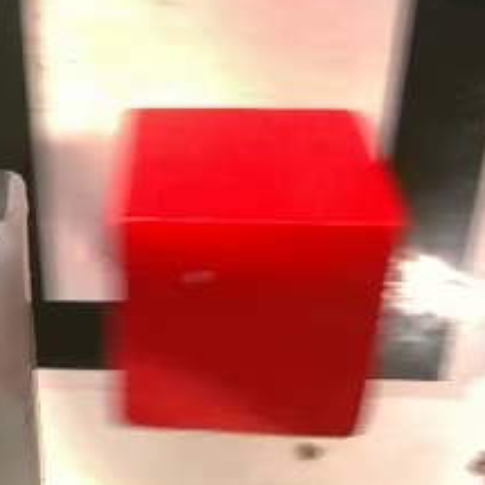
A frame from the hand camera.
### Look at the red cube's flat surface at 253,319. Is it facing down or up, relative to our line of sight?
Down

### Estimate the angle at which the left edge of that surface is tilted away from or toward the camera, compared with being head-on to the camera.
Toward the camera by 4°

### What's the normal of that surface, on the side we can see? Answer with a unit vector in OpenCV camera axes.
[0.05, 0.52, -0.85]

